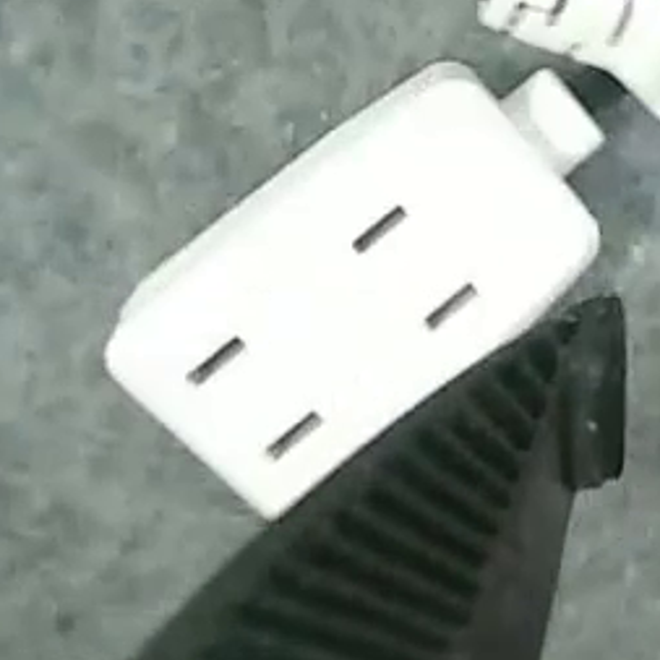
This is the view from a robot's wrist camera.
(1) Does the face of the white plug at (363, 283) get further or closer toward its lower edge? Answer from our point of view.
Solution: Further
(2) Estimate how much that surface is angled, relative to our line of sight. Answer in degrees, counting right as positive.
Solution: -5
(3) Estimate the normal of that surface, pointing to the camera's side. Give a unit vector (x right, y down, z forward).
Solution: x=-0.11, y=0.36, z=-0.93
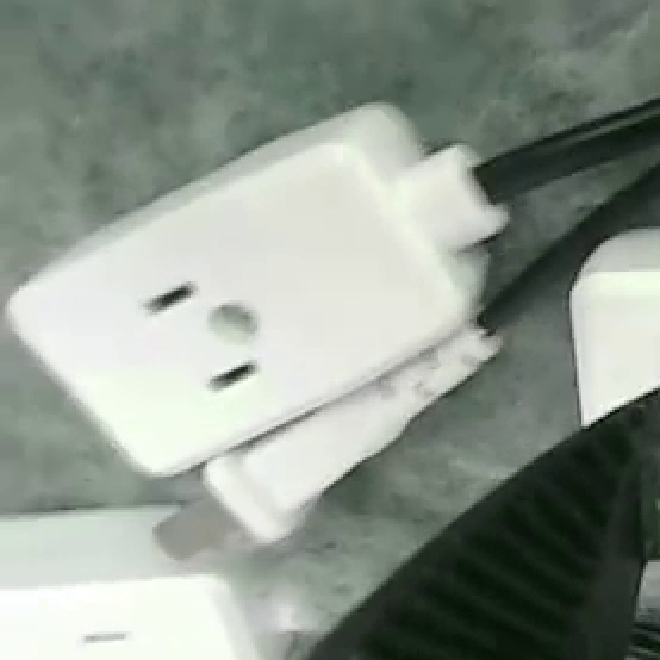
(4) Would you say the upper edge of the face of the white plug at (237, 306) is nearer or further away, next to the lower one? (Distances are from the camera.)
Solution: Nearer
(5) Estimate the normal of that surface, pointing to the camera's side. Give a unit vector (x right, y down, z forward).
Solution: x=-0.32, y=0.47, z=-0.82
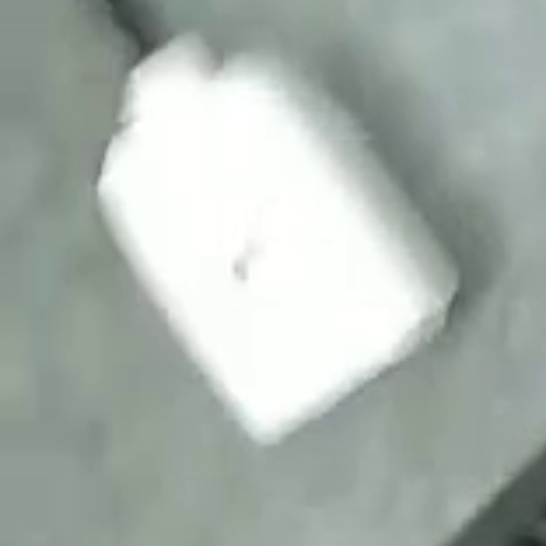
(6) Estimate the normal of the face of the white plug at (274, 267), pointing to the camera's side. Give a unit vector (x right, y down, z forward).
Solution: x=-0.28, y=0.12, z=-0.95
